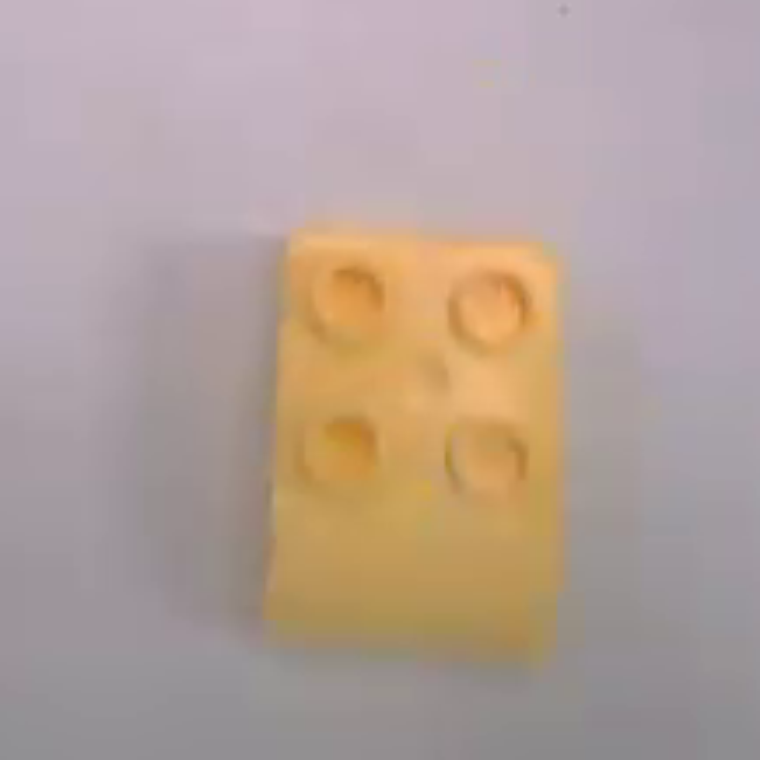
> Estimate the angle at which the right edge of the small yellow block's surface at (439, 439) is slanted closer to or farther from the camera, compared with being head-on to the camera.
farther by 7 degrees
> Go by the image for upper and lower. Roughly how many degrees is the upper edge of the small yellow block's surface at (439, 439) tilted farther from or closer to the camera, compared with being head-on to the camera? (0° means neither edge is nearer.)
closer by 6 degrees
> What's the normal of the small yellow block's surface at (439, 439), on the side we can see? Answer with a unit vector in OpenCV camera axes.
[0.07, 0.06, -1.00]
